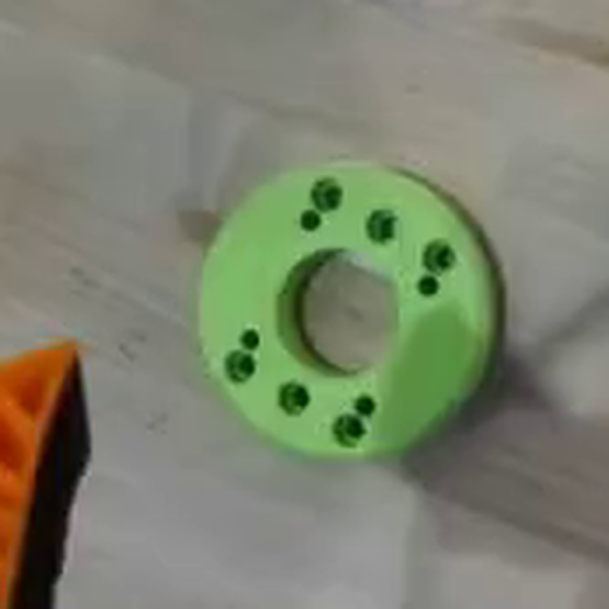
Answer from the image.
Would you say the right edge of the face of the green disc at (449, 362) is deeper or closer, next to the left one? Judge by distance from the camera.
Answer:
closer
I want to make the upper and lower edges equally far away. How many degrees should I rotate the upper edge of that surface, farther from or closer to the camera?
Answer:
turn it farther from the camera by 3°
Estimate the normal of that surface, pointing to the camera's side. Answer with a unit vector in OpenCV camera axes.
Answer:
x=-0.29, y=0.01, z=-0.96
